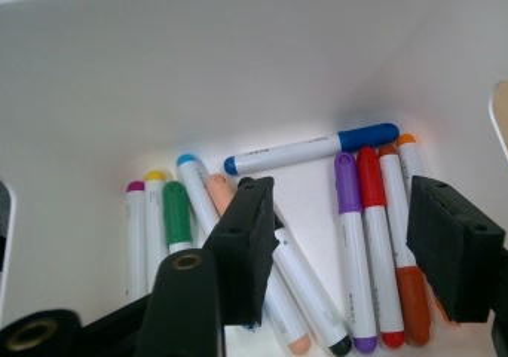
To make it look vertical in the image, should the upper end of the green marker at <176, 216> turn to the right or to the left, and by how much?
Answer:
Turn it 6° to the right.
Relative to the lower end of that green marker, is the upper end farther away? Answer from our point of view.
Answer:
Yes.
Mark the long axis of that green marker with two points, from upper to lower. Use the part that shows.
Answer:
<173, 181> and <180, 251>
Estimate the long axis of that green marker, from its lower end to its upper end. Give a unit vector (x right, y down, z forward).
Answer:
x=-0.17, y=-0.91, z=0.37
